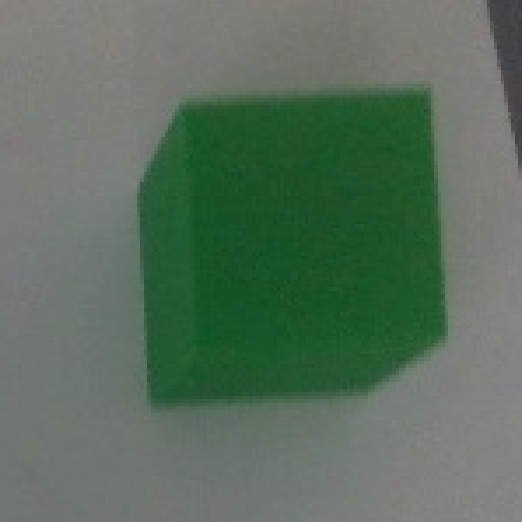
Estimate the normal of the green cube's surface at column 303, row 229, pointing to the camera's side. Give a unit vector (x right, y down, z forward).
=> x=0.20, y=-0.26, z=-0.94
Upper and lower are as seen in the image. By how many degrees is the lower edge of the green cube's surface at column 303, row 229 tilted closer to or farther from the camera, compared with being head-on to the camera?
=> closer by 16°
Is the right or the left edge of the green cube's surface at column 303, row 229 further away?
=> right
